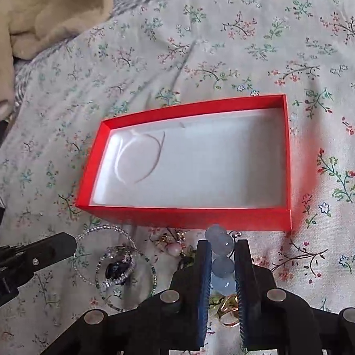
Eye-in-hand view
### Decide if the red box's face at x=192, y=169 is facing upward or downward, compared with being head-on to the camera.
Up.

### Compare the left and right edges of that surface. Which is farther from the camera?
Left.

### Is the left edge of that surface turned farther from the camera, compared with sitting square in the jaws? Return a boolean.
True

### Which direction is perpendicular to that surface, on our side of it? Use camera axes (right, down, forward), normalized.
(-0.45, -0.43, -0.78)

